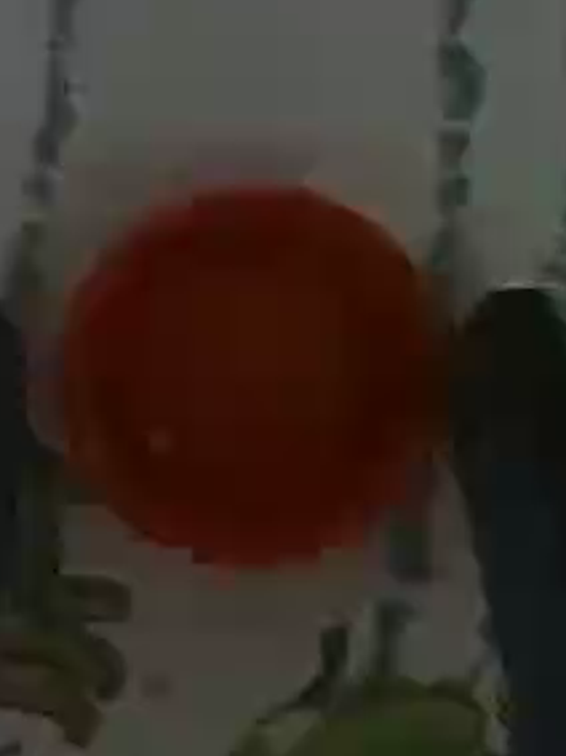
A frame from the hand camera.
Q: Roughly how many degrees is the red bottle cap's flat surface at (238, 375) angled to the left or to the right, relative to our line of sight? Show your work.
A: Normal (right, down, forward): (0.02, 0.18, -0.98)
Result: 0°.
